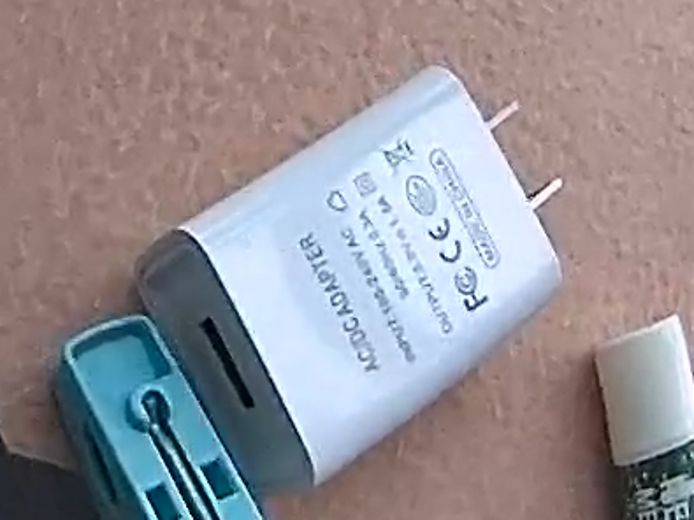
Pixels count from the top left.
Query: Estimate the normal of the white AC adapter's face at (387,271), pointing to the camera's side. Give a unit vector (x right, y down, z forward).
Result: (0.48, -0.24, -0.84)
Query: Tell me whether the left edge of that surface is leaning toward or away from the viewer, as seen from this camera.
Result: toward the viewer
